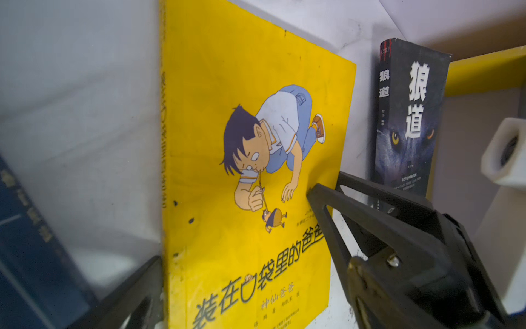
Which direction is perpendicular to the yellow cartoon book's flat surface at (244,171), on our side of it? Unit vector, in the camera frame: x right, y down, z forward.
[0.61, 0.13, -0.78]
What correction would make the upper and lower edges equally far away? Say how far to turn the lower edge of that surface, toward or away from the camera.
Turn it 11 degrees toward the camera
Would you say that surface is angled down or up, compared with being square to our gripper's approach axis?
Up
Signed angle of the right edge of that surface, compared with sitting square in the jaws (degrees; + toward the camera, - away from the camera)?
-35
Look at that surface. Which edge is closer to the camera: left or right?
Left
